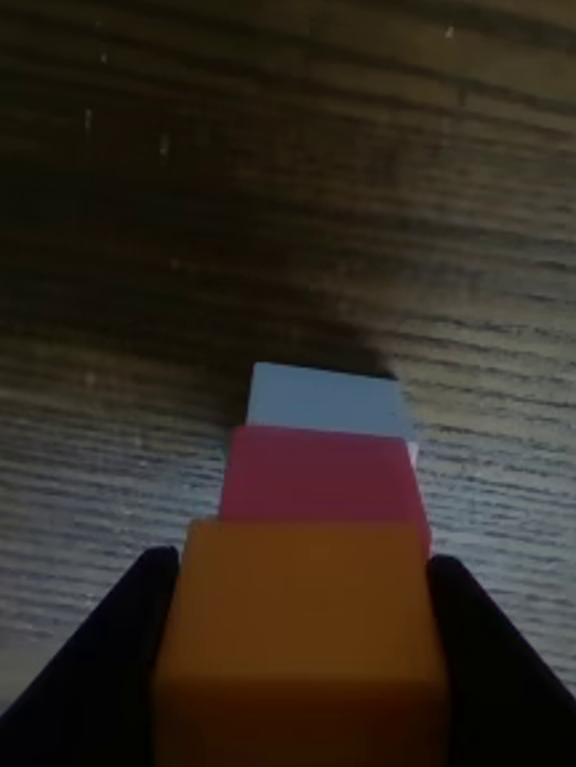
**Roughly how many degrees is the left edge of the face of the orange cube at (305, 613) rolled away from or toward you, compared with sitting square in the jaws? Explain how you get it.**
Normal (right, down, forward): (0.05, -0.88, -0.47)
Line between the fingertips: (1.00, 0.02, -0.07)
Result: Toward by 4°

